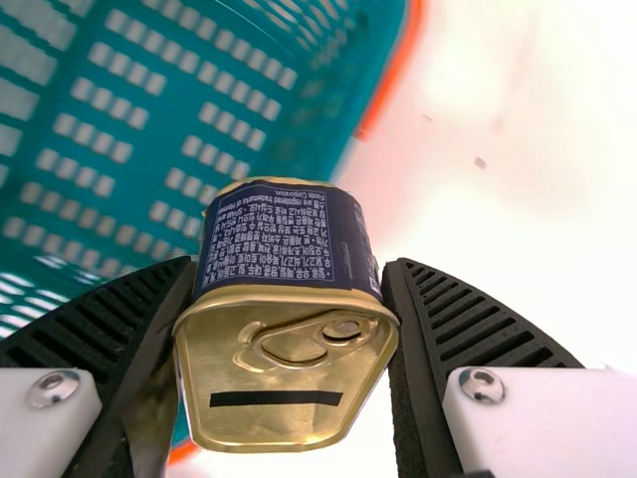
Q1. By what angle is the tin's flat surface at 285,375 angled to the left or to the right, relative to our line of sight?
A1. right by 4 deg

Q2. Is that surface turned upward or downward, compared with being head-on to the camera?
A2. down

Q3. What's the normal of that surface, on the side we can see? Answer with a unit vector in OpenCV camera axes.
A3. (0.10, 0.60, -0.79)

